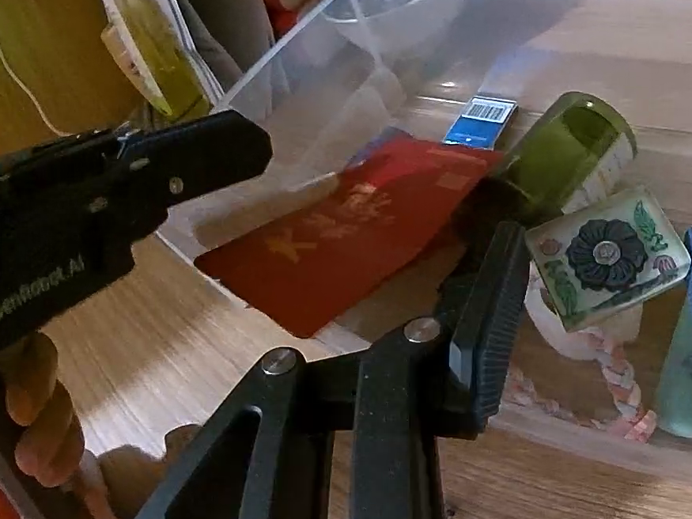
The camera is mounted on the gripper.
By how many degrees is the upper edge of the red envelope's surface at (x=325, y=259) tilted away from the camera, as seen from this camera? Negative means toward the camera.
59
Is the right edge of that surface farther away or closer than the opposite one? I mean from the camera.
Closer
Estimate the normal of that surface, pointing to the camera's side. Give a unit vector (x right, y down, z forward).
[-0.14, -0.84, -0.52]
